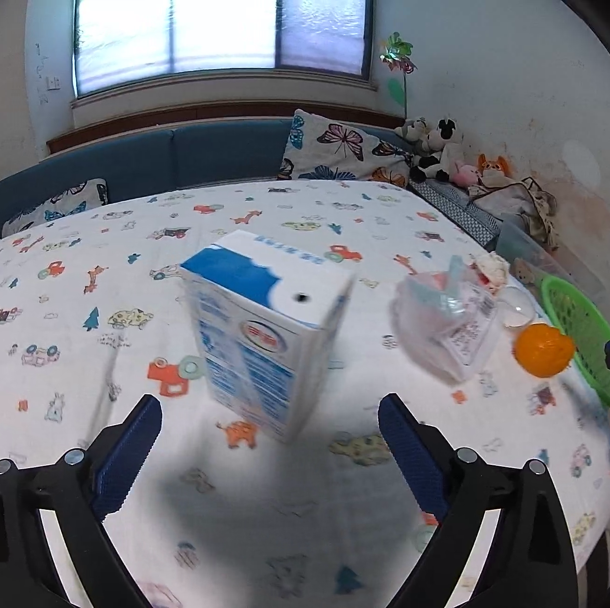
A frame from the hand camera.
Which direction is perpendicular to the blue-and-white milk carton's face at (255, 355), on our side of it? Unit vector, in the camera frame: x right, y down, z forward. [-0.45, 0.56, -0.70]
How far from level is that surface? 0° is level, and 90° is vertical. 90 degrees
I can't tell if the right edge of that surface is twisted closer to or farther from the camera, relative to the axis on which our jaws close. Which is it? Closer
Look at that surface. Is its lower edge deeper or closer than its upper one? Deeper
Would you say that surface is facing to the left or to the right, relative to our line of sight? Left
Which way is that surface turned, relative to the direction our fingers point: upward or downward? Down
